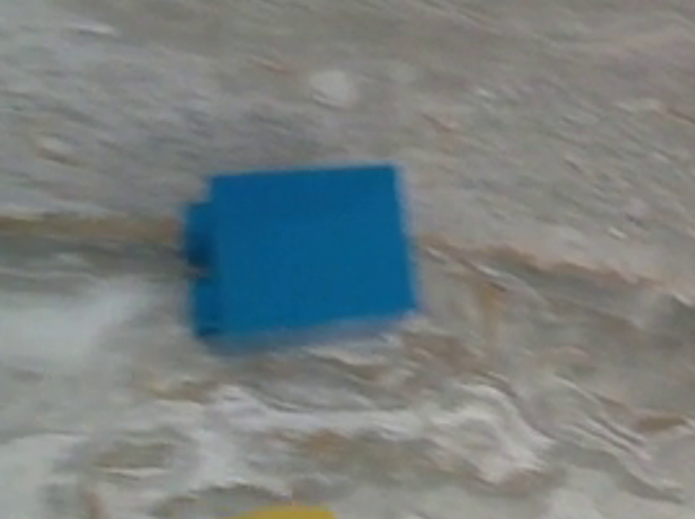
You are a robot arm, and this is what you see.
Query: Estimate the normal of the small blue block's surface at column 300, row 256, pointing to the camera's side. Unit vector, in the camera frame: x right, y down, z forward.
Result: (0.13, -0.21, -0.97)
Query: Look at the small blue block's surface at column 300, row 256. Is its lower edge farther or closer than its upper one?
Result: closer
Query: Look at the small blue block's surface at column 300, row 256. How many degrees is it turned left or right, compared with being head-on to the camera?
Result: 5° right
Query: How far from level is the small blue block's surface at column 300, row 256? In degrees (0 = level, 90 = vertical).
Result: 1°
